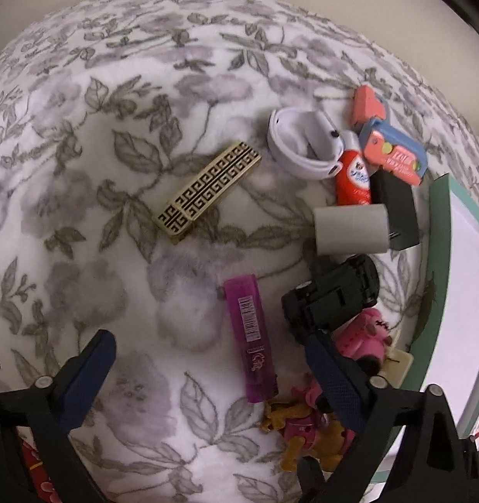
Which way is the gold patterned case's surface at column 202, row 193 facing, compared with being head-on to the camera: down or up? up
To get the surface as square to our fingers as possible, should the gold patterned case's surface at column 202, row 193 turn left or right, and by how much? turn it left by 1 degree
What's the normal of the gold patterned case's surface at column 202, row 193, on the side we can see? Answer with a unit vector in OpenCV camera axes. [0.16, -0.15, -0.98]
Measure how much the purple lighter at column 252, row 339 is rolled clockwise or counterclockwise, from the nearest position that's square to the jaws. counterclockwise by 14 degrees
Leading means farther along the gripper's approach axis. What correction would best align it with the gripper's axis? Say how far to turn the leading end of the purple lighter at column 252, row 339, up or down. turn it down by 68 degrees
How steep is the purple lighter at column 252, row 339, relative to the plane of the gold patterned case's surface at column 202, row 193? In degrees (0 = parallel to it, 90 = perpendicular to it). 1 degree
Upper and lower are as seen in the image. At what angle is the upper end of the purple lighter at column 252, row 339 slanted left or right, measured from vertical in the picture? left by 12 degrees
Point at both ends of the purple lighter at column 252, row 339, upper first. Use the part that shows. column 237, row 276 and column 265, row 401
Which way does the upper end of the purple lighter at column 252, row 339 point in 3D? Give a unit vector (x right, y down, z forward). [-0.24, -0.96, 0.14]
